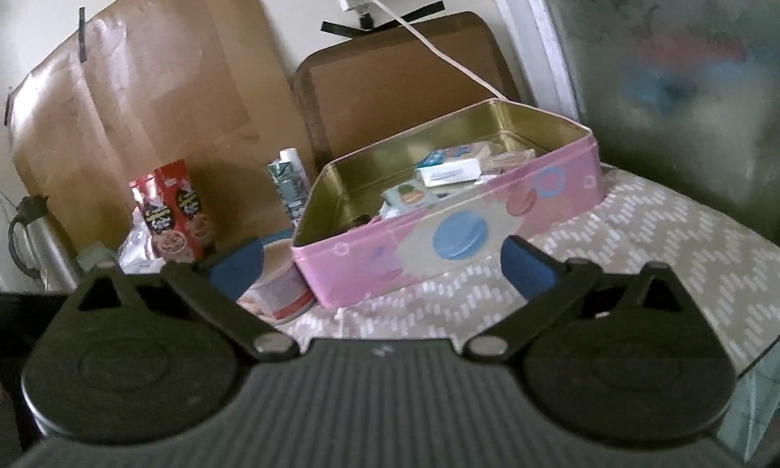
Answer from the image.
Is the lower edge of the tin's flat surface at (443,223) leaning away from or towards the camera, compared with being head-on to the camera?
away from the camera
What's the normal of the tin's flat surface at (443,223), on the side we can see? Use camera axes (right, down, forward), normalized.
x=0.03, y=0.40, z=-0.91
